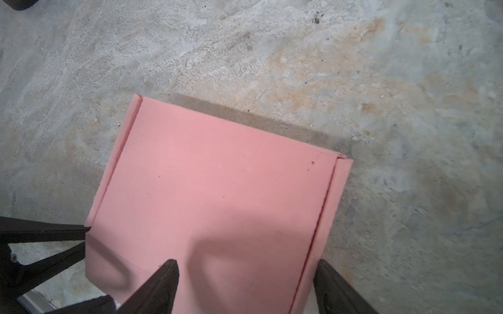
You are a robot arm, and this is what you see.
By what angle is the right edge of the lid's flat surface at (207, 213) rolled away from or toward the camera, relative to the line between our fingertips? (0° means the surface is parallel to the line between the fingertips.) 15 deg toward the camera
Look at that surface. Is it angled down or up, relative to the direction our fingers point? Up
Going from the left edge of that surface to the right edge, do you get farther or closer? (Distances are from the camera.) Closer
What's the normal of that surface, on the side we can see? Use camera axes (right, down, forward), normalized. x=-0.21, y=-0.21, z=-0.96
